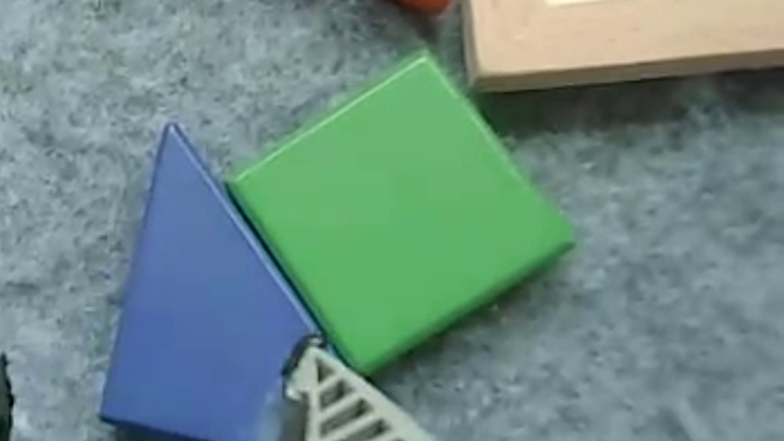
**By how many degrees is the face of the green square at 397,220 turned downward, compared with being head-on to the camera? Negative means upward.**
-11

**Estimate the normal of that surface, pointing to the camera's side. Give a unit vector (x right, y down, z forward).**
(0.09, -0.19, -0.98)

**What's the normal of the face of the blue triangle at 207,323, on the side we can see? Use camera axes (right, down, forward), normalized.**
(0.04, -0.18, -0.98)

